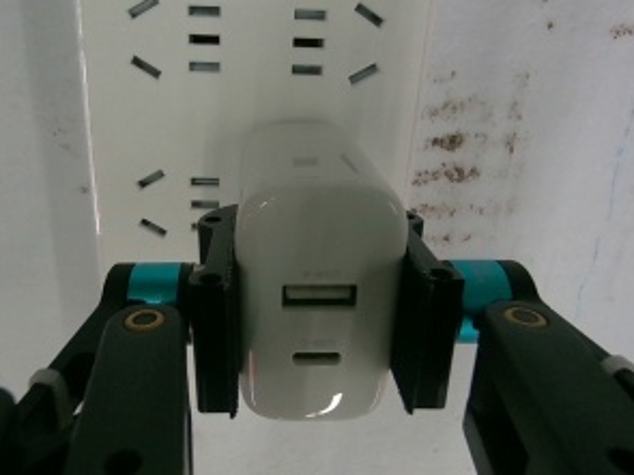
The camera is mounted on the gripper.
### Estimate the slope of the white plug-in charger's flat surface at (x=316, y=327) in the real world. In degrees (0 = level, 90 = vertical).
1°

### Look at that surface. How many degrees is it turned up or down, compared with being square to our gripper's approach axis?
down by 2°

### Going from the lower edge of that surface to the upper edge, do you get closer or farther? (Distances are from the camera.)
closer

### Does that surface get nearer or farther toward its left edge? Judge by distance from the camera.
nearer

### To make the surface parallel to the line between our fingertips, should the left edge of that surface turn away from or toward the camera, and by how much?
turn it away from the camera by 2°

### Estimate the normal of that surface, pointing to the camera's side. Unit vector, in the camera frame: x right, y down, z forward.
x=0.16, y=0.37, z=-0.91

